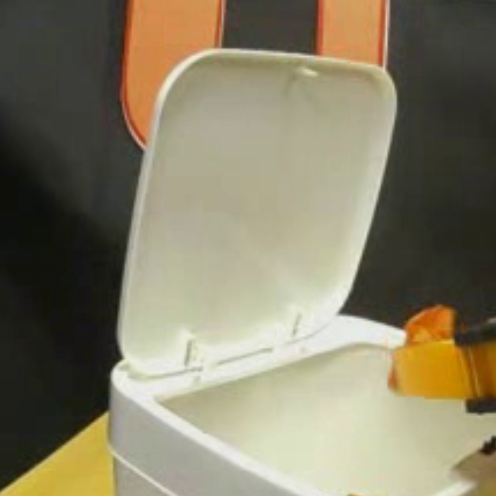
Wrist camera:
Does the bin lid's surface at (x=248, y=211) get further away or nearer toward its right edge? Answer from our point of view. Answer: further away
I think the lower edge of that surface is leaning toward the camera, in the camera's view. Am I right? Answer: no
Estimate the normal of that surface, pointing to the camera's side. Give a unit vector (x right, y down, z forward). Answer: (0.71, 0.36, -0.61)
